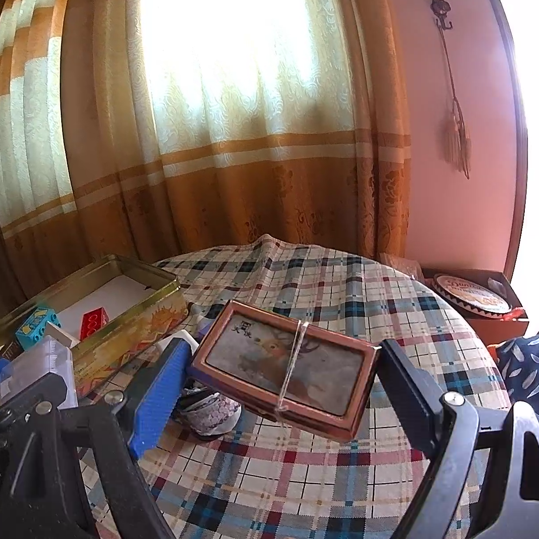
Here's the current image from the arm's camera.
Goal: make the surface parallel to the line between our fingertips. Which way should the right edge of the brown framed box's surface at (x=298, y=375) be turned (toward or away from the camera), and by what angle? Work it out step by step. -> Normal (right, down, forward): [-0.12, -0.65, -0.75]
Line between the fingertips: [1.00, 0.00, -0.04]
Result: Turn it away from the camera by 5°
